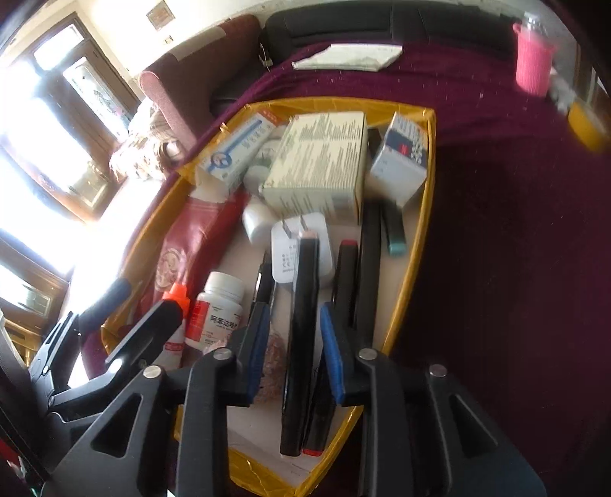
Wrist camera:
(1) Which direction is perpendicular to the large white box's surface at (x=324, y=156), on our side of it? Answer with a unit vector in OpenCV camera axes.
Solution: (-0.25, -0.44, -0.86)
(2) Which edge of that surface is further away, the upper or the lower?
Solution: the upper edge
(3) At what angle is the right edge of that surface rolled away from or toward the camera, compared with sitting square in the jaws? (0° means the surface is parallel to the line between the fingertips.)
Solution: toward the camera by 17 deg
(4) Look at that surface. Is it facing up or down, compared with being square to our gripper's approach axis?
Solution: up
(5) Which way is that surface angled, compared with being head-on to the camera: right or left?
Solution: left
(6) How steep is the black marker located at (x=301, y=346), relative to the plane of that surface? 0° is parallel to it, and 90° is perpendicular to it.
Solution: 7 deg
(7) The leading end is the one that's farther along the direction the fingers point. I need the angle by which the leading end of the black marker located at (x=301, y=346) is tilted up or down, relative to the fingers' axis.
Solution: up by 57 deg
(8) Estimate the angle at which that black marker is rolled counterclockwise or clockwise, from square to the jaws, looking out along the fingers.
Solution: clockwise by 6 deg
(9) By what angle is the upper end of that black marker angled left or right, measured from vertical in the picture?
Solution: right by 5 deg
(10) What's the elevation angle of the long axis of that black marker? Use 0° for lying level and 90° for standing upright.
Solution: 7 deg
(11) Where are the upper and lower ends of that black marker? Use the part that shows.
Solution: (x=310, y=233) and (x=289, y=456)
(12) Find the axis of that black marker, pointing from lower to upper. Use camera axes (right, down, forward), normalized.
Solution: (0.07, -0.94, 0.32)
